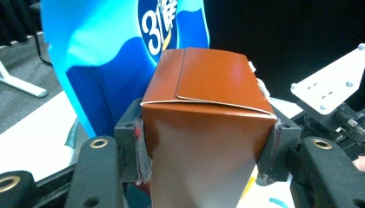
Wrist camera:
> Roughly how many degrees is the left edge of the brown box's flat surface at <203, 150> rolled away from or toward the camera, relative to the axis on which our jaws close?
Away from the camera by 3°.
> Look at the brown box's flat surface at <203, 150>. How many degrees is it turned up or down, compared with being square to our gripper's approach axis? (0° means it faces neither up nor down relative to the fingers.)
Down by 14°.
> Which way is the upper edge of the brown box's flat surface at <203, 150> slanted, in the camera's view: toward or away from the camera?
Toward the camera.
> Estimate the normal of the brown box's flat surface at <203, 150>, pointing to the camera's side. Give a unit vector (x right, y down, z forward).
[-0.04, 0.54, -0.84]
